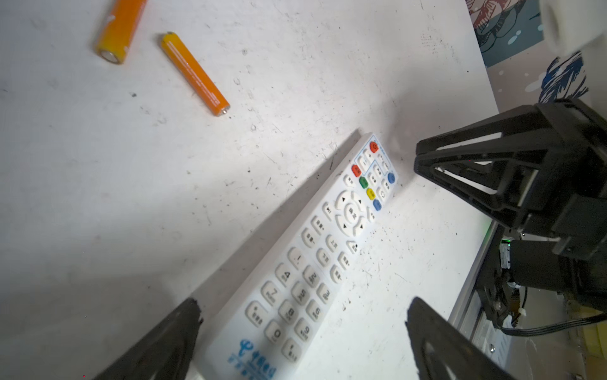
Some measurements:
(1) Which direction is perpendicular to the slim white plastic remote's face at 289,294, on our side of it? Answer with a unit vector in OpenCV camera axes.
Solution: [0.54, -0.15, -0.83]
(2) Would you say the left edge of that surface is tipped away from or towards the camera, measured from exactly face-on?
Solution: Towards.
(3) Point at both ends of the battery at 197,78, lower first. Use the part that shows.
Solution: 224,114 and 164,35
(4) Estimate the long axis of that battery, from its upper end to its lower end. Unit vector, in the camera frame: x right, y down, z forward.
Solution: [0.59, 0.76, 0.27]
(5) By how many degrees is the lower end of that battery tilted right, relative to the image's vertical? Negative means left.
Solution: 37
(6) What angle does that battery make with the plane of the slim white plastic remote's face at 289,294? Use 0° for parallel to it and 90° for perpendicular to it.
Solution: 1 deg.
